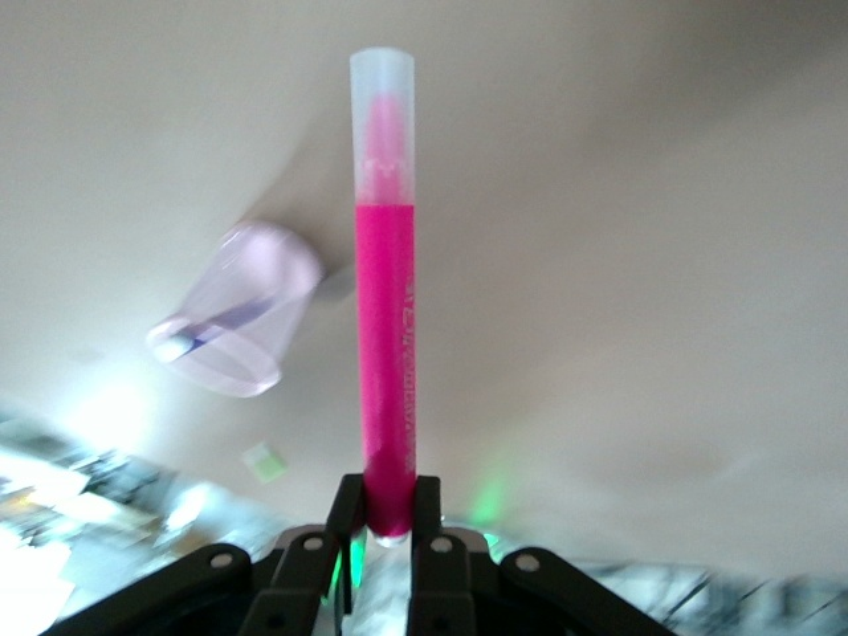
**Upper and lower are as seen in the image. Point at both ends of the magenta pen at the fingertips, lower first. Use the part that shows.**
x=392, y=543 and x=378, y=48

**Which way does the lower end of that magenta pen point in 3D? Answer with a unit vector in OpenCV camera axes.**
x=0.01, y=0.97, z=0.23

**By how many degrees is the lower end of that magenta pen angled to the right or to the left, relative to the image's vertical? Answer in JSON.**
{"direction": "right", "degrees": 2}

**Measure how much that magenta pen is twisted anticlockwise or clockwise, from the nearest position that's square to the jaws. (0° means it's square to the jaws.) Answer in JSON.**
{"direction": "none", "degrees": 0}

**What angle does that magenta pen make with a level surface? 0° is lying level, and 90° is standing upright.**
40 degrees.

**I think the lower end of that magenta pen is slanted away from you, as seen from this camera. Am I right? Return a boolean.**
True

